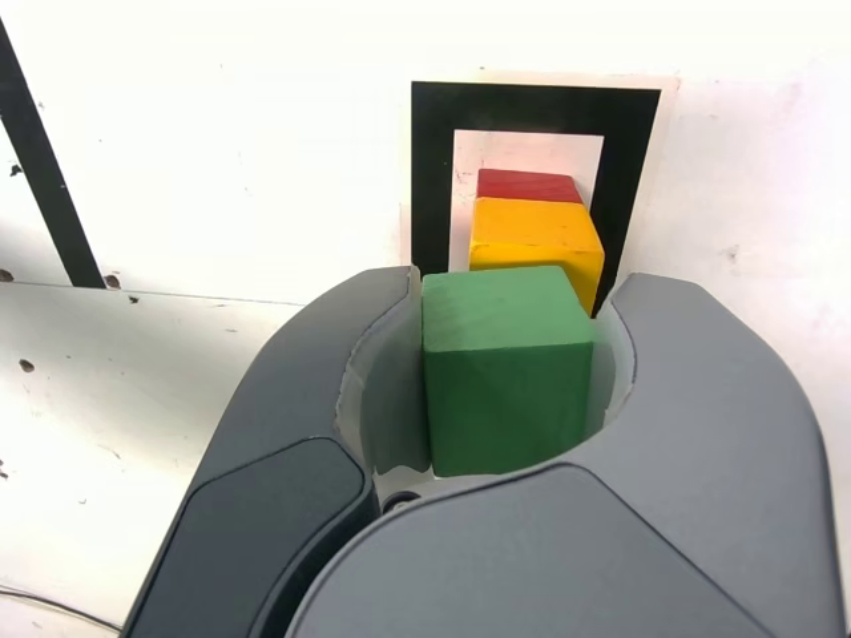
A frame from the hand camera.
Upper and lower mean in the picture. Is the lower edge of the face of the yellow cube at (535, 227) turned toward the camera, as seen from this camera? Yep
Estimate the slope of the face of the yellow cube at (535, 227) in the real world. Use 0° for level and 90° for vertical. 90°
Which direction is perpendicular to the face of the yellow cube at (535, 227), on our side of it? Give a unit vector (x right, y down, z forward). (0.03, -0.83, -0.55)
